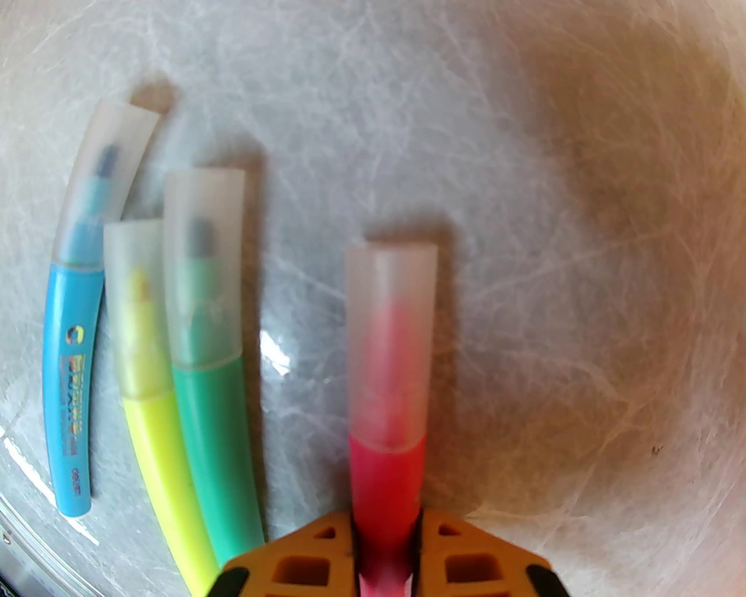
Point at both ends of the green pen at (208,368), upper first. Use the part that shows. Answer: (207,168) and (242,563)
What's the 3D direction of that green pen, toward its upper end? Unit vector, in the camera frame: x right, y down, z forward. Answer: [0.05, -0.98, -0.19]
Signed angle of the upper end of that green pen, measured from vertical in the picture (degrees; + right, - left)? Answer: -5
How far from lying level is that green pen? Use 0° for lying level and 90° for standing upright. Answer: 3°
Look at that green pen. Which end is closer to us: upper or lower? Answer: the upper end
